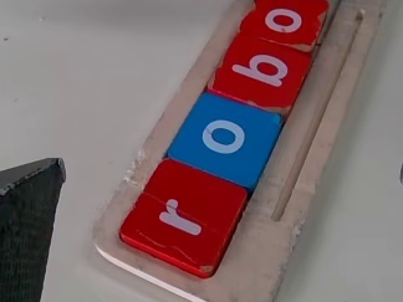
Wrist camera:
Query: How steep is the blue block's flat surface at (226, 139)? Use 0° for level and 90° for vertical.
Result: 2 deg
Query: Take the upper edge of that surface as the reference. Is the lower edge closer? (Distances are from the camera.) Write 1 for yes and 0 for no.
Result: 1
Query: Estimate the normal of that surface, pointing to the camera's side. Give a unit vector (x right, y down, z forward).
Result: x=0.02, y=-0.54, z=-0.84
